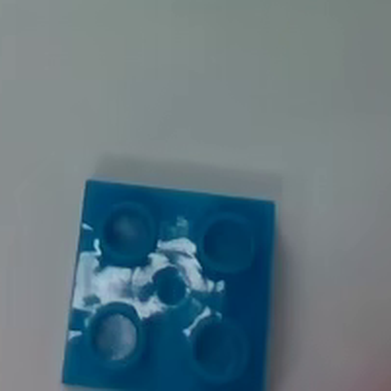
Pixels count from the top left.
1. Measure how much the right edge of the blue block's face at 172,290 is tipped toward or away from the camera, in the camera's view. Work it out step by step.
Normal (right, down, forward): [0.03, -0.13, -0.99]
Result: away from the camera by 1 deg
